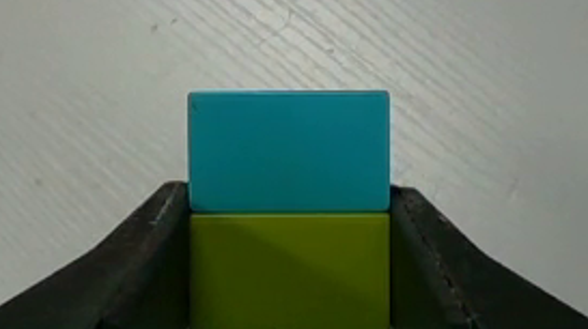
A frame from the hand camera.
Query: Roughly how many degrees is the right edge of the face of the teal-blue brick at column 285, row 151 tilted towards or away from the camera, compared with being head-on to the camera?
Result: 0°
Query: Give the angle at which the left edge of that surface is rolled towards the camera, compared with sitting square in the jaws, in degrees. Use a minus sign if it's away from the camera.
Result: 1
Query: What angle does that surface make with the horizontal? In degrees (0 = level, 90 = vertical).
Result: 15°
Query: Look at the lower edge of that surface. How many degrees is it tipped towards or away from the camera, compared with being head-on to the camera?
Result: 0°
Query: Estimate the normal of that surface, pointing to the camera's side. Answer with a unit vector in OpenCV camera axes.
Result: x=0.00, y=0.01, z=-1.00
